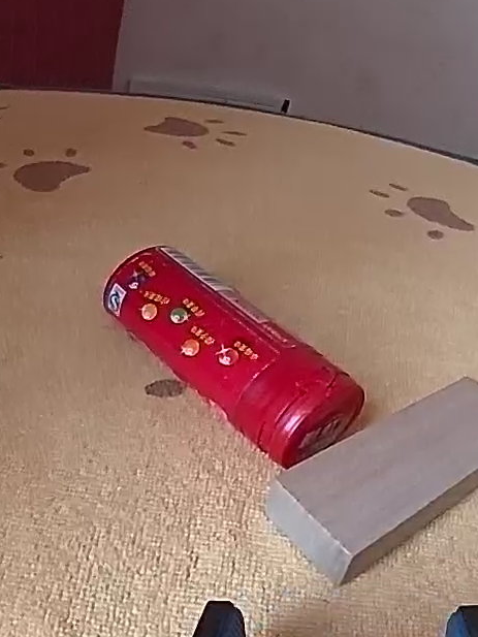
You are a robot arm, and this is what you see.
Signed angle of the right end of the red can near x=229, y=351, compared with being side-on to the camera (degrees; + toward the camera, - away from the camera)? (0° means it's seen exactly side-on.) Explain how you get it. Ends: right x=336, y=443; left x=122, y=261
Axis, left to right (right, down, forward): x=0.64, y=0.51, z=-0.58
Result: 36
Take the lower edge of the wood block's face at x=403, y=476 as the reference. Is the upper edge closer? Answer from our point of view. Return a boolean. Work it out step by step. Normal (right, down, forward): x=0.17, y=-0.80, z=-0.58
Result: False
